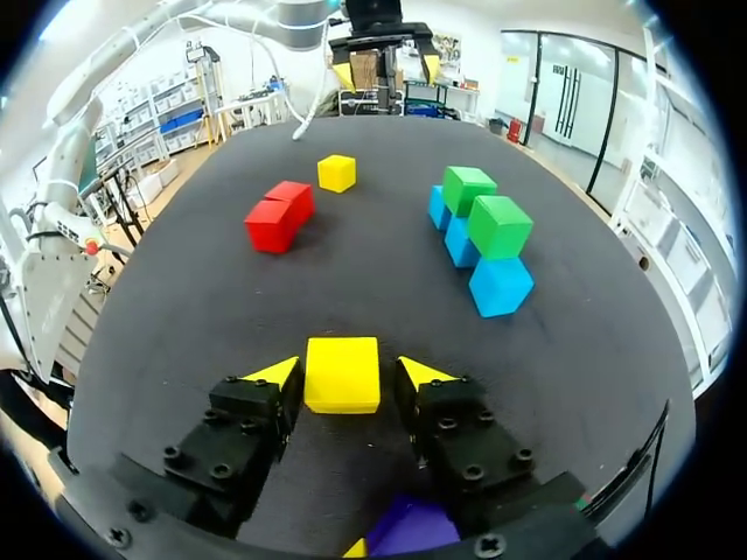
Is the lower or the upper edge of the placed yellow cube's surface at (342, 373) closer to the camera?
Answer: the lower edge
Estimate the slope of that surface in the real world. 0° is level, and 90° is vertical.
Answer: 3 degrees
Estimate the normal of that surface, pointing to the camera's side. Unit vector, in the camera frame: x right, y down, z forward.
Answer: (0.03, -0.62, -0.79)
